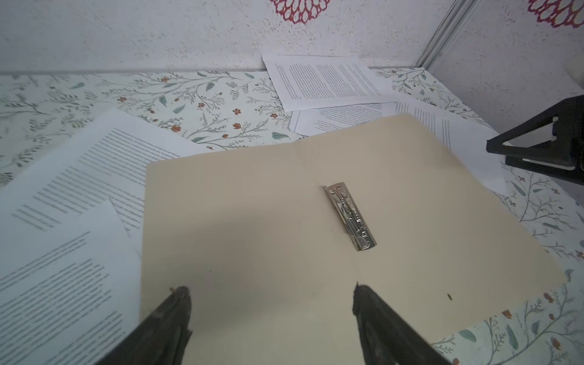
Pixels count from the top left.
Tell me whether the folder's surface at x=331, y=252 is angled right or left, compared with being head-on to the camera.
Right

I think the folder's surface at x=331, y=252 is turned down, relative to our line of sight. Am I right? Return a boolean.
False

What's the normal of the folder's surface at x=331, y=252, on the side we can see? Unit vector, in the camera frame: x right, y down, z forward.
(0.20, -0.57, -0.80)

